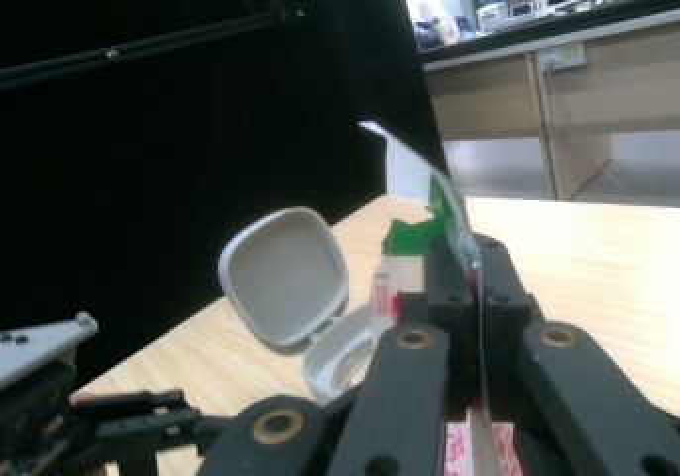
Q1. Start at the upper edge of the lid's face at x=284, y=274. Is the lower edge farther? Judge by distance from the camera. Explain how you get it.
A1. Normal (right, down, forward): (0.66, 0.07, -0.75)
Result: Yes

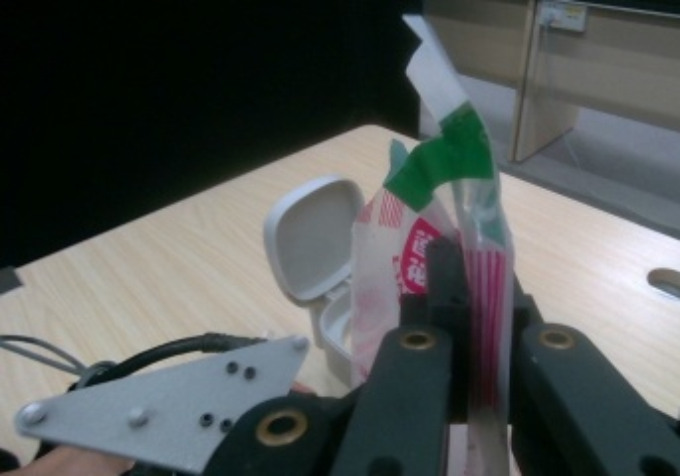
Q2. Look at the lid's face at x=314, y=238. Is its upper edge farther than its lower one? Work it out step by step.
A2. Normal (right, down, forward): (0.72, 0.38, -0.58)
Result: No

